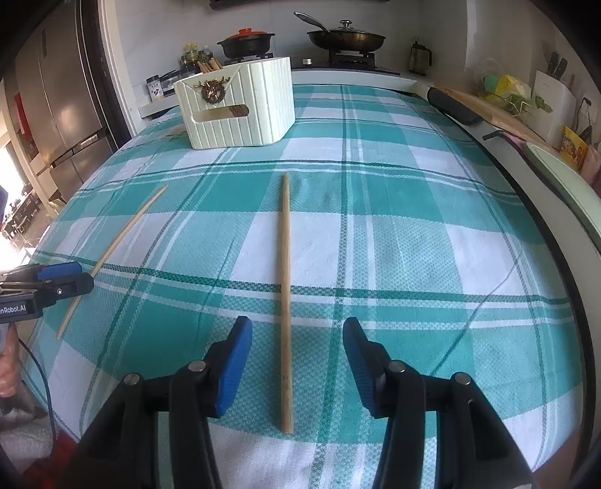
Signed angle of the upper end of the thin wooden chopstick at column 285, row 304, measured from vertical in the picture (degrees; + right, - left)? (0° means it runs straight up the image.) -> 0
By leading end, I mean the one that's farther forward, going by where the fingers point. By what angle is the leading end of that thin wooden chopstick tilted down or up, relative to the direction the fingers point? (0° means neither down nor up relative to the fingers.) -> Up by 37 degrees.
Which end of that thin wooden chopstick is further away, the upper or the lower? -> The upper end.
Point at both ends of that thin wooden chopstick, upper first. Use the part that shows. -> column 285, row 173 and column 287, row 433
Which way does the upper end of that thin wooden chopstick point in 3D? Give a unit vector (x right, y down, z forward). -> (-0.04, -0.74, 0.67)
